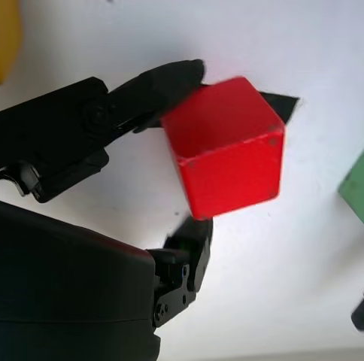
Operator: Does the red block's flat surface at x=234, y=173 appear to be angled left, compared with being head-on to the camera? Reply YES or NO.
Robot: NO
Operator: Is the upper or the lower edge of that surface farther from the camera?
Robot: lower
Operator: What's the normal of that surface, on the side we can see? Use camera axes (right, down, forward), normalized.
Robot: x=0.24, y=0.72, z=-0.66
